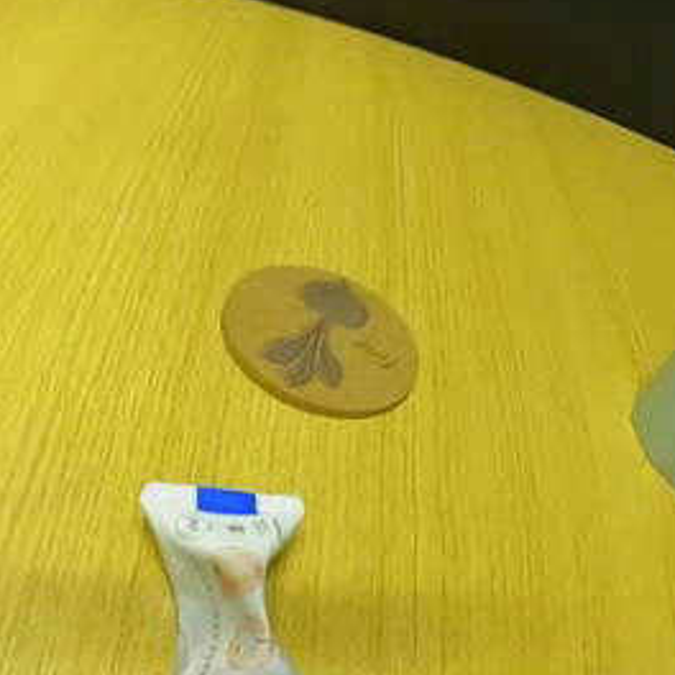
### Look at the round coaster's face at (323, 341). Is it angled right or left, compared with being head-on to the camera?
right

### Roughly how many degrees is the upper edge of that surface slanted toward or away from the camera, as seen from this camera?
away by 45 degrees

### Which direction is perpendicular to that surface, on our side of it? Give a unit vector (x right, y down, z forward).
(0.36, -0.66, -0.66)

